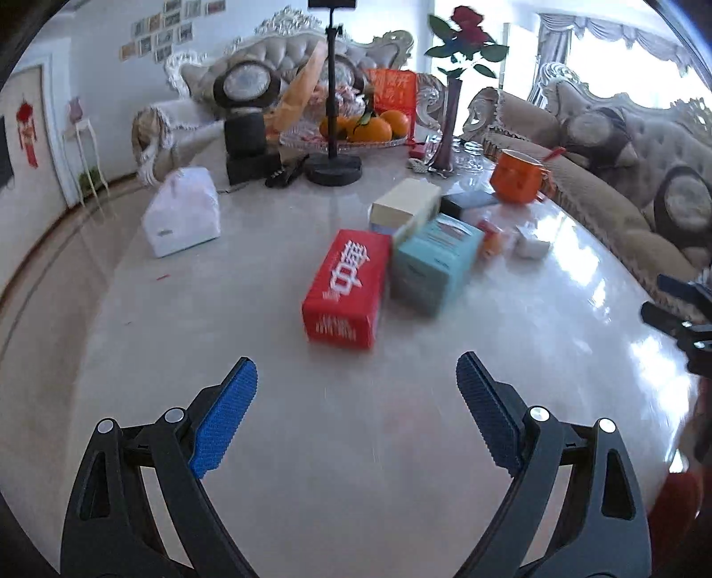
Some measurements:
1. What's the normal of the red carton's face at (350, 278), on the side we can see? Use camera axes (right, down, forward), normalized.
x=0.01, y=-0.71, z=-0.71
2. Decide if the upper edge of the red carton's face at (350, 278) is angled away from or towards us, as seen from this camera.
Away.
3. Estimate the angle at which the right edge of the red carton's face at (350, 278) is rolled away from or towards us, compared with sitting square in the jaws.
0°.
